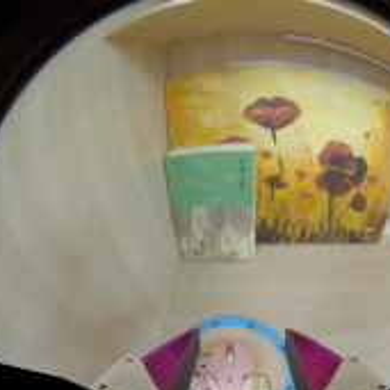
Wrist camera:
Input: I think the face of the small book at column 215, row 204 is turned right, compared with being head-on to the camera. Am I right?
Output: No.
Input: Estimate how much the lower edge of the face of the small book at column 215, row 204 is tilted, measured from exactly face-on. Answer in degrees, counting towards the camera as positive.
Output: -20
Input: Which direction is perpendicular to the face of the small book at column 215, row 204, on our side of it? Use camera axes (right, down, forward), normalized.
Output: [-0.28, 0.30, -0.91]
